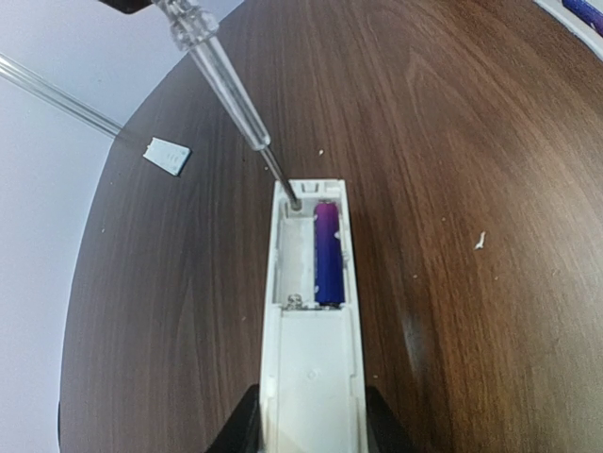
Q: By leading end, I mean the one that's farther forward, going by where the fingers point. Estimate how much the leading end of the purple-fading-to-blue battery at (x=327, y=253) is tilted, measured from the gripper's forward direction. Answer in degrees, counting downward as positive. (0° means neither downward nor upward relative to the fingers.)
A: -28
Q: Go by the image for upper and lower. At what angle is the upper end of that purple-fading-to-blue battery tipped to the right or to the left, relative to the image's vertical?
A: Left by 4 deg
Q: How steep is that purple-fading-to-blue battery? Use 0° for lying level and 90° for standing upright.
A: 10 deg
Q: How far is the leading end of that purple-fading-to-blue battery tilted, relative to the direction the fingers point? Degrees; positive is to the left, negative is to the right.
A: 2
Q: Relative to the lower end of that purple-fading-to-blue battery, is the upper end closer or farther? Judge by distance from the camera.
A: Farther
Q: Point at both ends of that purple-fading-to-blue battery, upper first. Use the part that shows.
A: (x=324, y=203) and (x=331, y=304)
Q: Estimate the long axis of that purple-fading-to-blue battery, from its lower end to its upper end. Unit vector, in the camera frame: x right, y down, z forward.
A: (-0.01, -0.77, 0.64)
